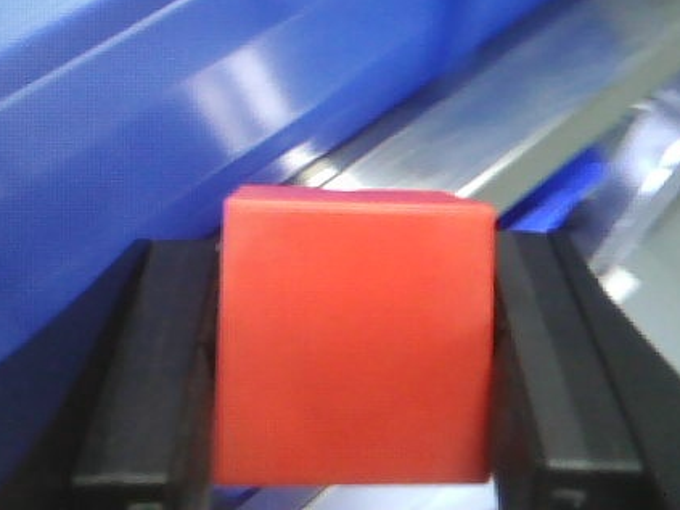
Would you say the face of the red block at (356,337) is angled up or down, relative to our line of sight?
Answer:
Down
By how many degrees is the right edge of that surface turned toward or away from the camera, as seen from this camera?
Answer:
3 deg away from the camera
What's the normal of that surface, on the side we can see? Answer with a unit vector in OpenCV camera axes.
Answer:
[0.02, 0.32, -0.95]
